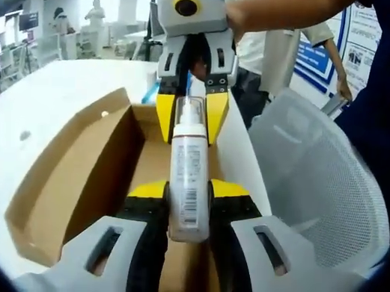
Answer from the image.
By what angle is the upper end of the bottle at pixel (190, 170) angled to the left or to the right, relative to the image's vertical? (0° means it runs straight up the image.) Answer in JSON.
{"direction": "none", "degrees": 0}
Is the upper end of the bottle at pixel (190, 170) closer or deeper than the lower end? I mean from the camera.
Deeper
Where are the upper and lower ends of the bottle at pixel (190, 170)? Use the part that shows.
(190, 96) and (189, 242)
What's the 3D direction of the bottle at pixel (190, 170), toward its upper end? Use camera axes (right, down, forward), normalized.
(-0.01, -0.92, 0.40)
